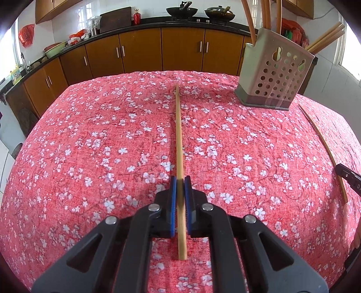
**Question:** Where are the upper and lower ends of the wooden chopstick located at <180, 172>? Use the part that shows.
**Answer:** <177, 84> and <182, 260>

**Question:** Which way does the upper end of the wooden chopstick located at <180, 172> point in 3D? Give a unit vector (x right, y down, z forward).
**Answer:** x=-0.03, y=-0.77, z=0.63

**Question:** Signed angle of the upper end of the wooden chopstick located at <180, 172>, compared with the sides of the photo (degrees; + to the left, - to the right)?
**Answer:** 2

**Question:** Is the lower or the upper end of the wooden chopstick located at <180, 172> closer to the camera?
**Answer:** Lower.

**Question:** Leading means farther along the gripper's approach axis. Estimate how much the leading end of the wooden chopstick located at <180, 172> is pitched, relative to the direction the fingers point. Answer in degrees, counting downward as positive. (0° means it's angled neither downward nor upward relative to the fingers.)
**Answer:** -36

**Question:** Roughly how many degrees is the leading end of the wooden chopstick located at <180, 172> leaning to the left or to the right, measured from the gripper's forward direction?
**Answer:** 2 deg left.

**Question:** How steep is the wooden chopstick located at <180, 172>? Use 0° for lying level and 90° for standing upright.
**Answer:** 1 deg.

